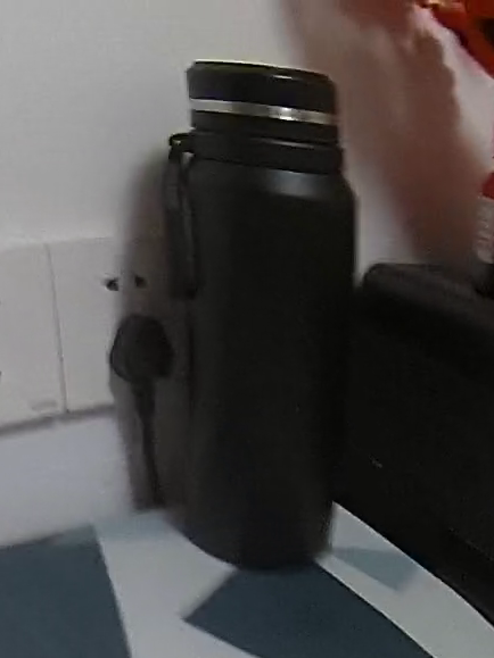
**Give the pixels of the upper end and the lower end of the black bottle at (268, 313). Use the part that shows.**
(244, 63) and (261, 568)

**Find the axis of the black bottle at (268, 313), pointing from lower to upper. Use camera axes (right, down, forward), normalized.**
[0.03, -0.97, -0.25]

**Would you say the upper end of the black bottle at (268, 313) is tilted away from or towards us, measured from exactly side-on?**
Towards.

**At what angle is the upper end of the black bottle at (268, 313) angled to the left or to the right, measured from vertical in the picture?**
Left by 2°.

